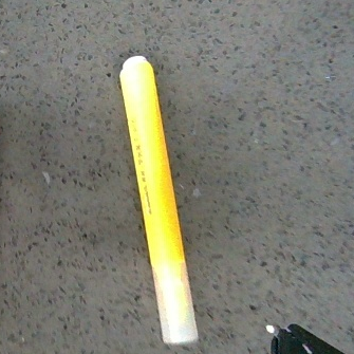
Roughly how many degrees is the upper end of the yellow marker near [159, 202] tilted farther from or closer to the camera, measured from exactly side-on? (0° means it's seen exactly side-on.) Farther from the camera by 8°
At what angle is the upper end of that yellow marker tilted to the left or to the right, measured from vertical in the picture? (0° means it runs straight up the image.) To the left by 9°
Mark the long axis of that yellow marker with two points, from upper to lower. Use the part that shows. [134, 57] and [182, 343]
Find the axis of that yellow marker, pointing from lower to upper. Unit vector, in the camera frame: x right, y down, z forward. [-0.18, -0.97, 0.18]
